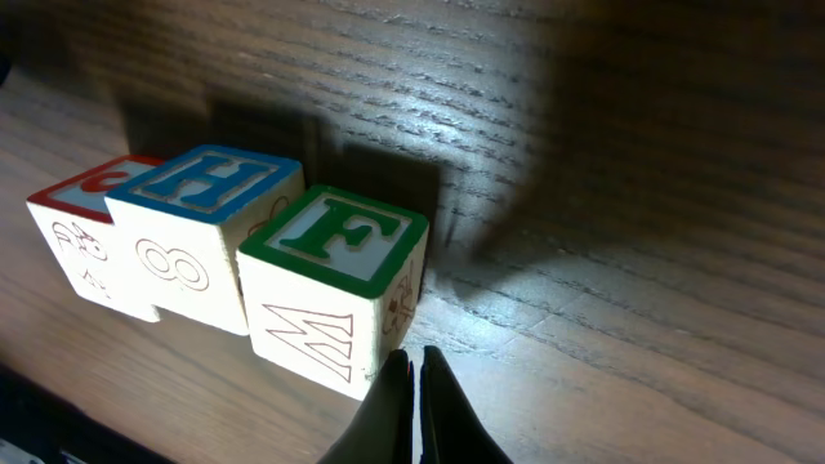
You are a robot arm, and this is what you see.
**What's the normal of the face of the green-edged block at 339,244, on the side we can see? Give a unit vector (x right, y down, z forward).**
(0.08, -0.76, -0.64)

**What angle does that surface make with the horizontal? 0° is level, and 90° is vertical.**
85 degrees

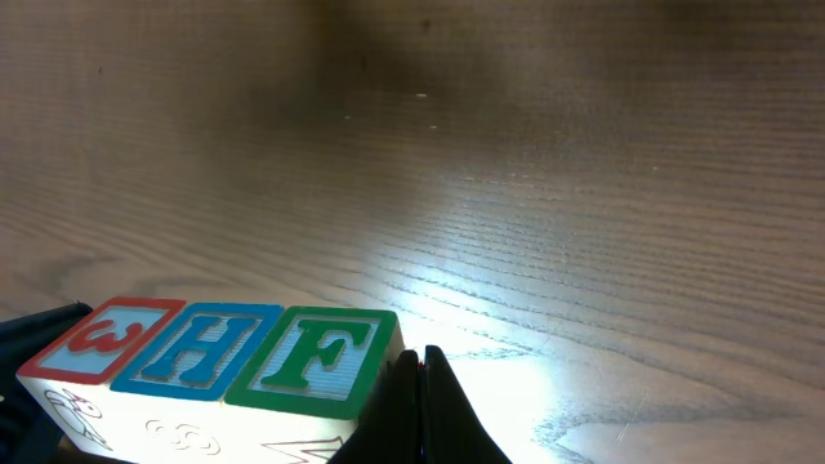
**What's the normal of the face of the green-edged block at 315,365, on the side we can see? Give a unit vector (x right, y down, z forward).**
(-0.10, -0.86, -0.50)

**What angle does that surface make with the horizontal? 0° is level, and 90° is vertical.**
69 degrees

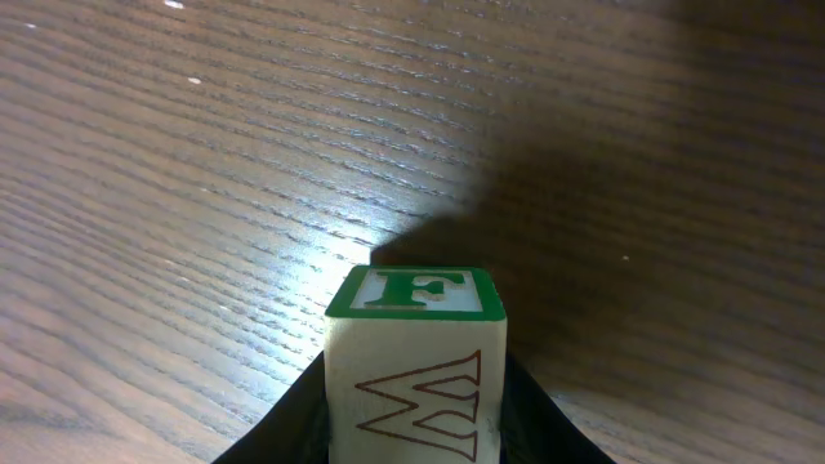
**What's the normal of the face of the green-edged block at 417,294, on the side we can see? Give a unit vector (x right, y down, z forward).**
(0.00, -0.96, -0.28)

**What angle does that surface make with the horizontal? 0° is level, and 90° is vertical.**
85 degrees

